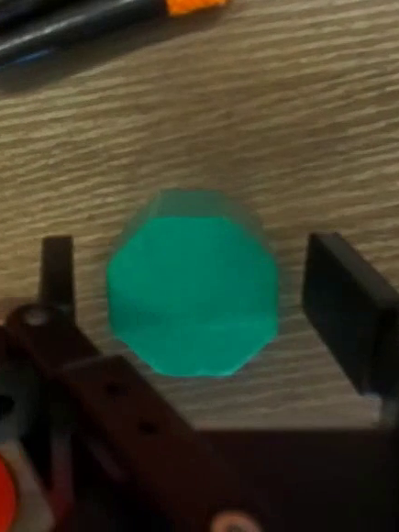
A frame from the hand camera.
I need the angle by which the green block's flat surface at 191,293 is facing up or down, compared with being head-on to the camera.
Down by 21 deg
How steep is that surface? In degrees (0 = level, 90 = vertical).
5 deg
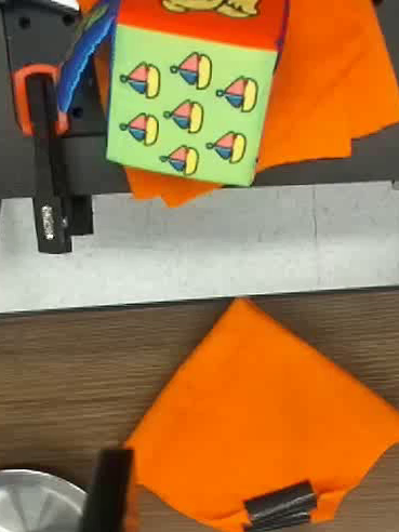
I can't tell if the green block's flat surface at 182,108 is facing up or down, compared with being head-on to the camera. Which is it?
Down
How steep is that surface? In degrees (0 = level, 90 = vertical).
16 deg
